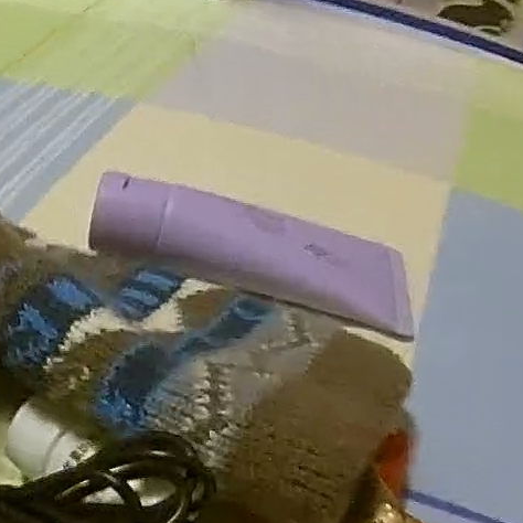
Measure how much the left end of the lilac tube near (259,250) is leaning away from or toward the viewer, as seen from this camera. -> Toward by 13°.
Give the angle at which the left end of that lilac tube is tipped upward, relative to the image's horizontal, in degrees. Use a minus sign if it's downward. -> 16
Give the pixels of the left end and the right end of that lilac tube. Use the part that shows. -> (92,206) and (422,302)
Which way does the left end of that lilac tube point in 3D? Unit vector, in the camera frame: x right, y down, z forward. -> [-0.94, -0.26, -0.22]
